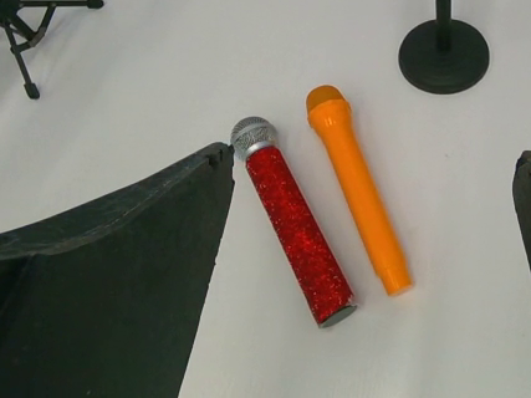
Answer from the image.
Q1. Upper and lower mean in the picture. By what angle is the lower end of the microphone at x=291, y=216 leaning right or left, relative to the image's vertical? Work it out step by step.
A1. Ends: lower x=341, y=319; upper x=244, y=119
Result: Right by 26 deg

